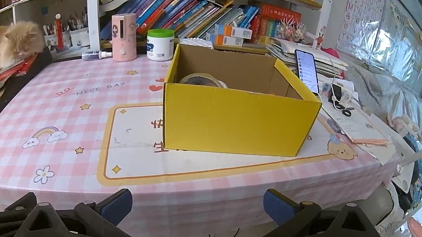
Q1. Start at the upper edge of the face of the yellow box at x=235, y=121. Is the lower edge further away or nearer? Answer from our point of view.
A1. further away

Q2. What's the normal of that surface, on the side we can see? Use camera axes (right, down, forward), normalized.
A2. (0.06, 0.58, -0.81)

